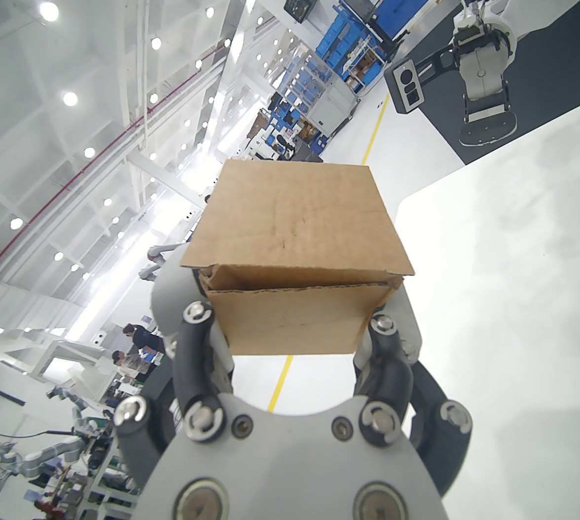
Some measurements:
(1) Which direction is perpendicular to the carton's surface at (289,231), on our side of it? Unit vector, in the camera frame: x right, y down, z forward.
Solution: (0.04, -0.65, -0.75)
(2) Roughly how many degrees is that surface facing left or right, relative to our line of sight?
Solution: 3° right
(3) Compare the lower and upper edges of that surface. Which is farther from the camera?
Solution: upper
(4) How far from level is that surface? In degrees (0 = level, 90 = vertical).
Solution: 59°
